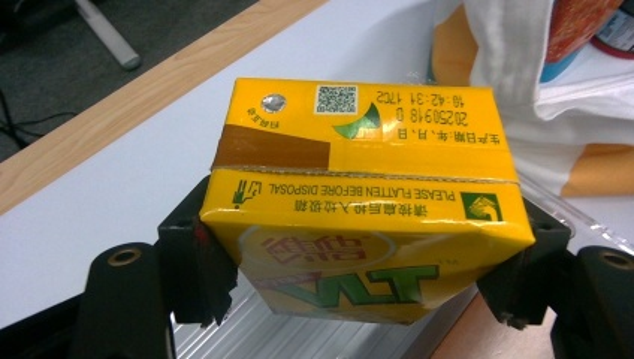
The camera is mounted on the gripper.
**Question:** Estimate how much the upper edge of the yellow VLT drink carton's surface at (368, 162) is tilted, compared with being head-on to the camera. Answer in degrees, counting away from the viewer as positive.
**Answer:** 30

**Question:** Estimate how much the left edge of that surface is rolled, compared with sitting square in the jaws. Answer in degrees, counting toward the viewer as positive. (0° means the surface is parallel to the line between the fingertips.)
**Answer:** -2

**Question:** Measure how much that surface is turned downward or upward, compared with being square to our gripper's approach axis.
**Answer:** 45 deg upward

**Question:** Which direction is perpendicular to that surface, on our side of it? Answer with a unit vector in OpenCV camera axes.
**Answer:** x=-0.03, y=-0.45, z=-0.89

